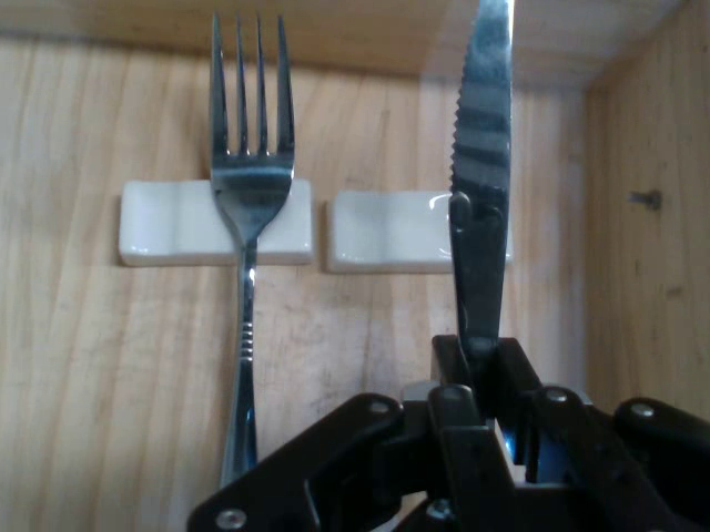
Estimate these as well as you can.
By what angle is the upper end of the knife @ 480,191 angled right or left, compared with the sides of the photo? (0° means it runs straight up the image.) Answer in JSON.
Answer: {"direction": "right", "degrees": 2}
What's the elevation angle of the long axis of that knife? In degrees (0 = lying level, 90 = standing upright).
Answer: 23°
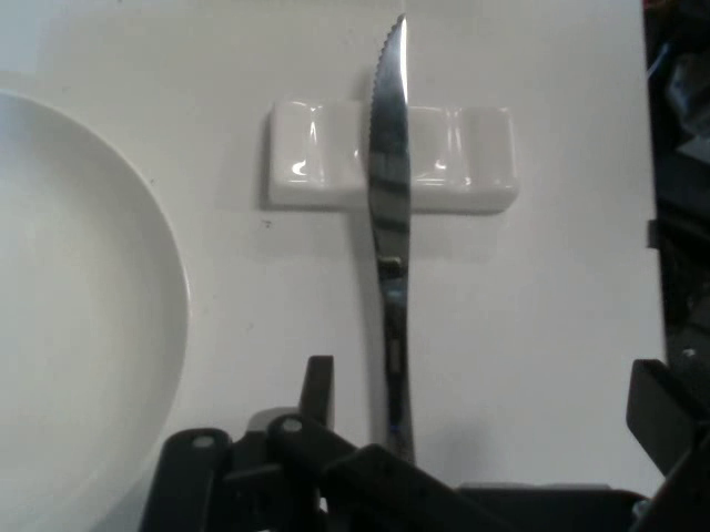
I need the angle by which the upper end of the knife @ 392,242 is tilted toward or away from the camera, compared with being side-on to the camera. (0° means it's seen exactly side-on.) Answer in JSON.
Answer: {"direction": "away", "degrees": 5}
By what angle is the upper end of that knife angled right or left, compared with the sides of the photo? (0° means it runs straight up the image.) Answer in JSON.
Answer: {"direction": "left", "degrees": 2}
